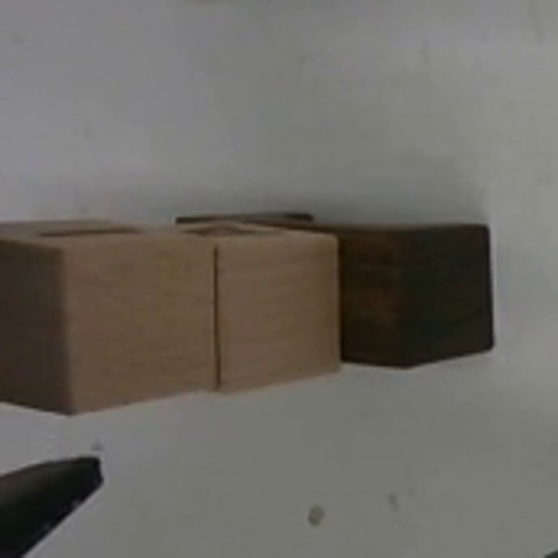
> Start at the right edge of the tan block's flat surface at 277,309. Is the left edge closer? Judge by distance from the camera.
Yep
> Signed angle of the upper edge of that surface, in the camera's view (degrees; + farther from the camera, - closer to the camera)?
-7
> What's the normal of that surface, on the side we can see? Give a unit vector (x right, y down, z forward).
x=0.70, y=0.08, z=-0.71
